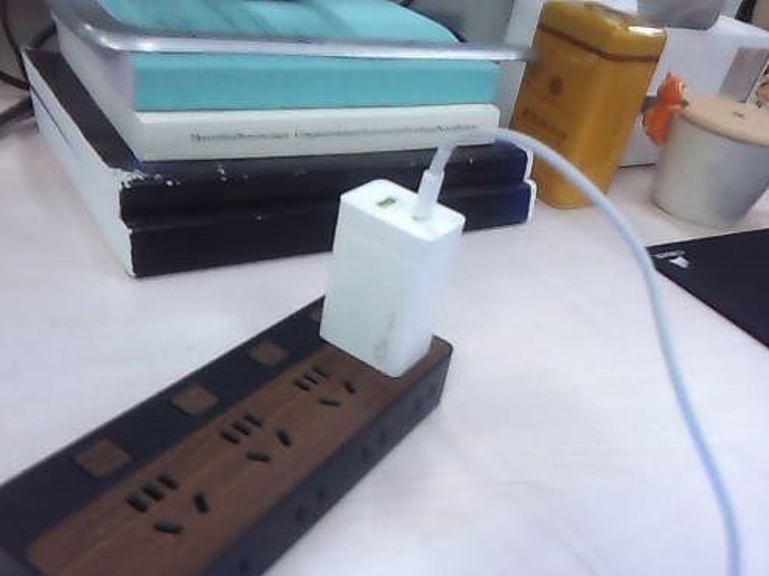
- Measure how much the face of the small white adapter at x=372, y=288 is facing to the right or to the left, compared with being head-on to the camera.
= to the left by 34°
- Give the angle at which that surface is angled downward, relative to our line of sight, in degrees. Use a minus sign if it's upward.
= 21
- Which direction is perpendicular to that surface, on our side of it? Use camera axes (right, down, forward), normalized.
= (-0.51, 0.30, -0.80)
